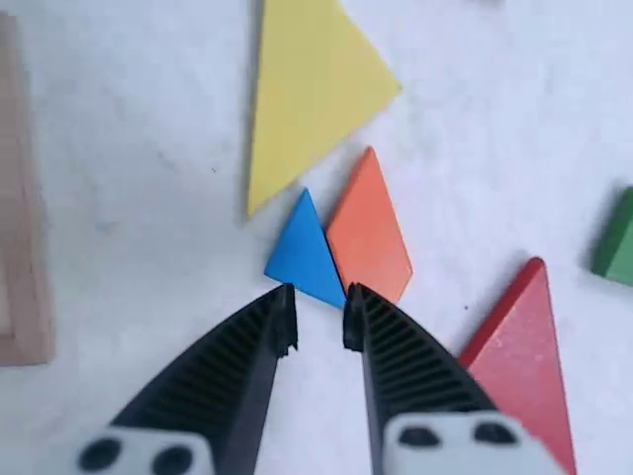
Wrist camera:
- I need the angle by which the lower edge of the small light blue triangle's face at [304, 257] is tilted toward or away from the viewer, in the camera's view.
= away by 11°
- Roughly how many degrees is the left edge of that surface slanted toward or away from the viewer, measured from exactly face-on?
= away by 5°
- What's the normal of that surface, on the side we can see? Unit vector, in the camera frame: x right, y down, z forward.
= x=-0.06, y=0.14, z=-0.99
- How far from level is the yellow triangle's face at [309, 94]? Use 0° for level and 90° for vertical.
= 1°
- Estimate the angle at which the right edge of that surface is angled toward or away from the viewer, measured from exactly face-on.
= toward by 2°
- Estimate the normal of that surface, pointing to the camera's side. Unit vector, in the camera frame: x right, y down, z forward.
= x=-0.02, y=0.14, z=-0.99
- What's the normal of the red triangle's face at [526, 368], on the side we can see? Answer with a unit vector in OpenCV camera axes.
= x=0.00, y=0.14, z=-0.99
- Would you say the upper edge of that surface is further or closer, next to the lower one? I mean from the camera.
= closer
